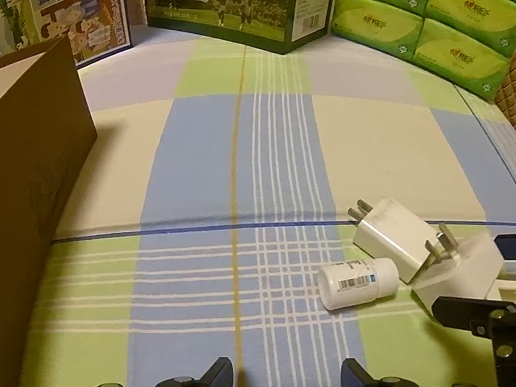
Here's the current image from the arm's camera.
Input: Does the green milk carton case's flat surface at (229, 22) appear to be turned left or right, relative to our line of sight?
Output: Left.
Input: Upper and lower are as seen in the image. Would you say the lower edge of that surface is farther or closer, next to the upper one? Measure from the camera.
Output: Farther.
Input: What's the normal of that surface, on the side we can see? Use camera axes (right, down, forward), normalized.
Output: x=-0.57, y=0.61, z=-0.55
